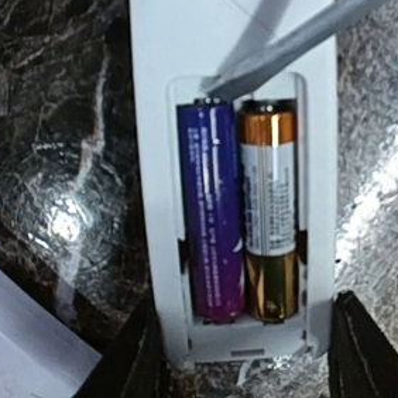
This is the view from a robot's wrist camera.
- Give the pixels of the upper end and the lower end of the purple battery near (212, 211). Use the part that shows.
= (205, 100) and (221, 322)
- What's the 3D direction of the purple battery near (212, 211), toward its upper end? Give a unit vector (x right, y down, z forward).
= x=-0.07, y=-0.94, z=-0.35
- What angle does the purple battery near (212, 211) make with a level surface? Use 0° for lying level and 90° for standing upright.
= 3°.
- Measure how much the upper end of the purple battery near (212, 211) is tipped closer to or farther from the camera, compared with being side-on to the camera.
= Closer by 23°.
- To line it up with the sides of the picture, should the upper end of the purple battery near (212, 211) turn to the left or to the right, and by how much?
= Turn it right by 4°.
